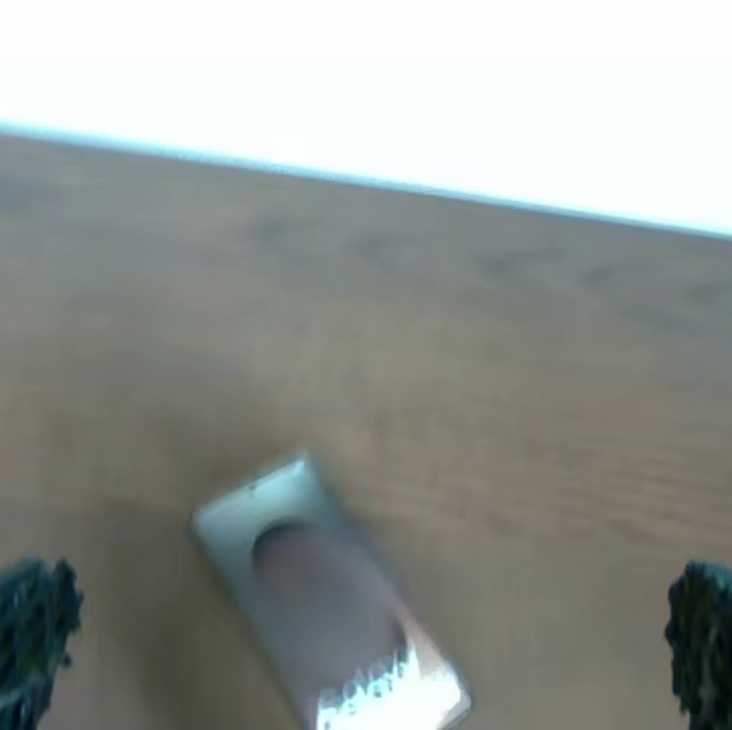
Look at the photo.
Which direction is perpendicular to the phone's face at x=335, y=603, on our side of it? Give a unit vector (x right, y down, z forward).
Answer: (0.17, -0.62, -0.77)
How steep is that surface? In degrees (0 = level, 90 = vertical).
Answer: 2°
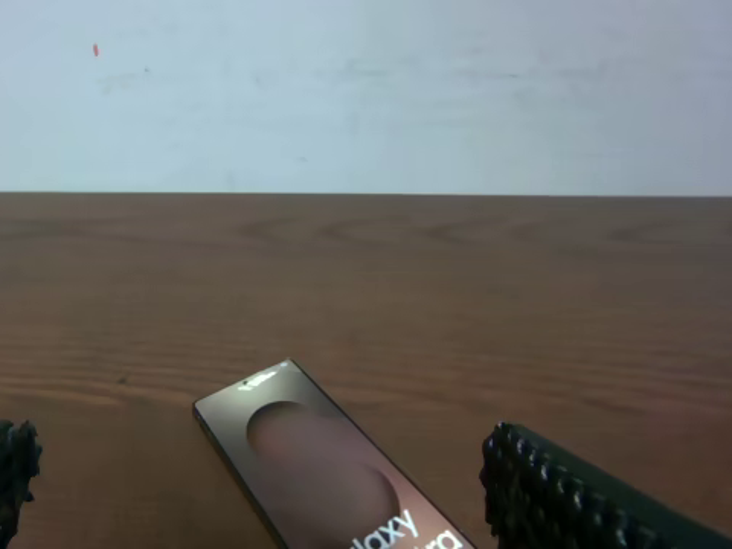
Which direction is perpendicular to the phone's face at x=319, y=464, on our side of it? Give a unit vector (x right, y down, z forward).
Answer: (0.08, -0.83, -0.55)
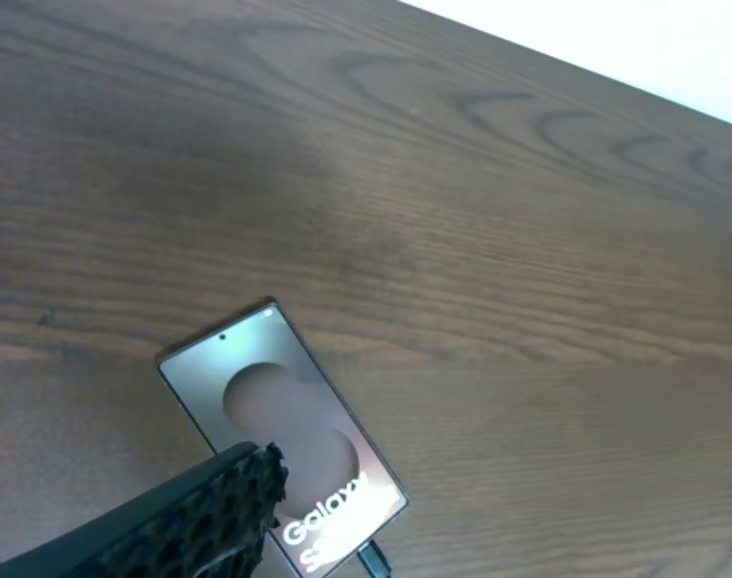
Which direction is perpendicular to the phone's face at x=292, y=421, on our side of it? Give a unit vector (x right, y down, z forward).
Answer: (0.26, -0.31, -0.92)
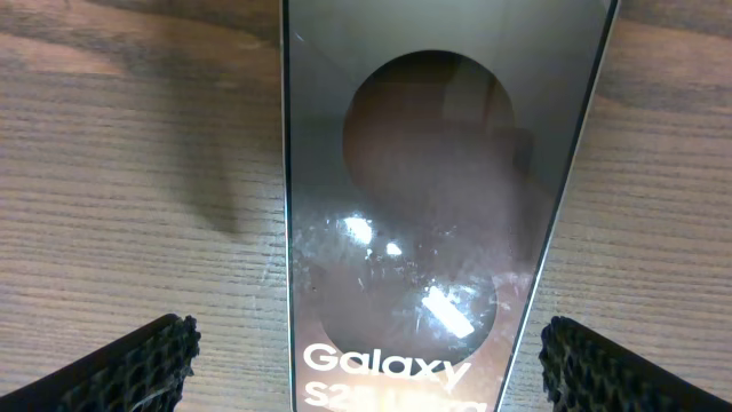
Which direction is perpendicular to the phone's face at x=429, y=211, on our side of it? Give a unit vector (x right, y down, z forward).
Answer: (-0.03, 0.30, -0.95)
